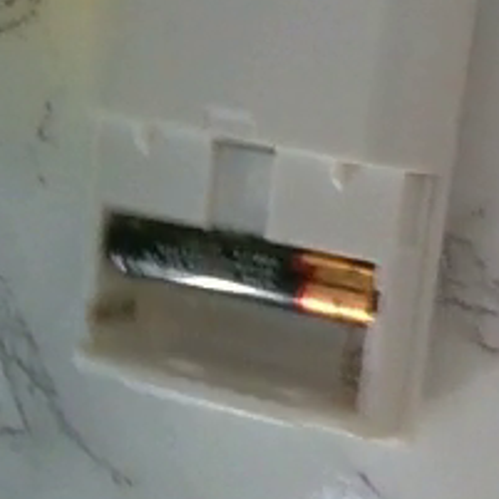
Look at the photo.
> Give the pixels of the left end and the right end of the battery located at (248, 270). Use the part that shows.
(103, 236) and (380, 301)
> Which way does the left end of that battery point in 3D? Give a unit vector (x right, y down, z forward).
(-0.80, -0.20, 0.56)
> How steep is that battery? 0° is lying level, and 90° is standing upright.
1°.
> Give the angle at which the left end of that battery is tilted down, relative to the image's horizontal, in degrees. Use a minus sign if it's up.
-13
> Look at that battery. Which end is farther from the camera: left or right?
The left end.
